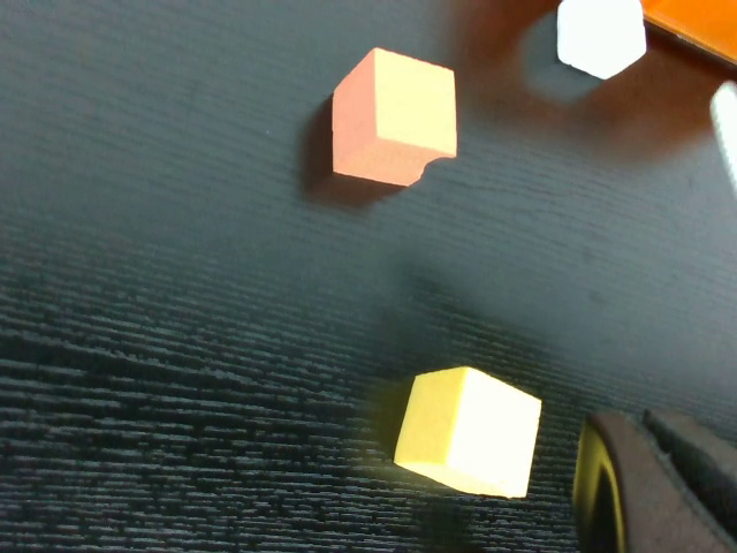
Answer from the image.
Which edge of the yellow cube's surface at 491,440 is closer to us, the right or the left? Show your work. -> Normal (right, down, forward): [0.47, -0.23, -0.85]
Result: the left edge
